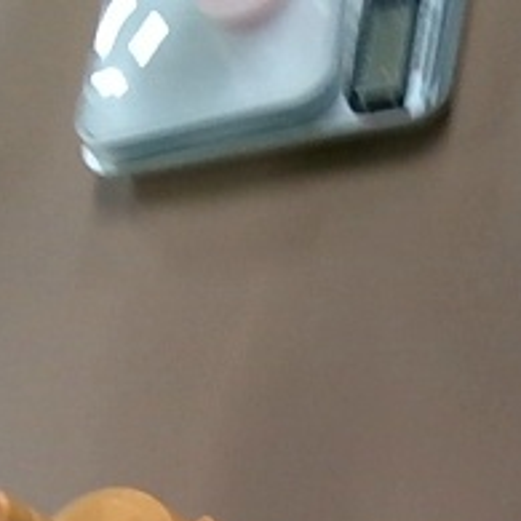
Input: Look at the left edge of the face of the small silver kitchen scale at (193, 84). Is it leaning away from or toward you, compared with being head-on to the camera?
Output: Away from me.
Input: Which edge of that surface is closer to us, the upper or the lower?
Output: The lower edge.
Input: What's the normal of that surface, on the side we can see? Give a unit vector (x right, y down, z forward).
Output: (-0.42, -0.57, -0.70)
